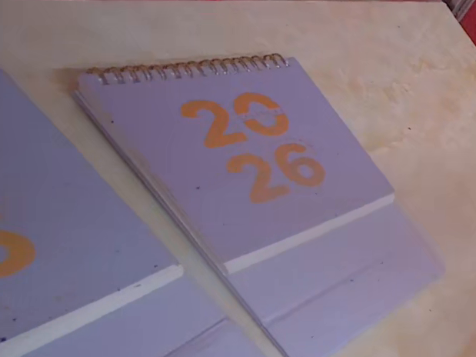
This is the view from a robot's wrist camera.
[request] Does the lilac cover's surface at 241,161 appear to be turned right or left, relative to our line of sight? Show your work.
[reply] Normal (right, down, forward): (0.30, -0.57, -0.77)
Result: right
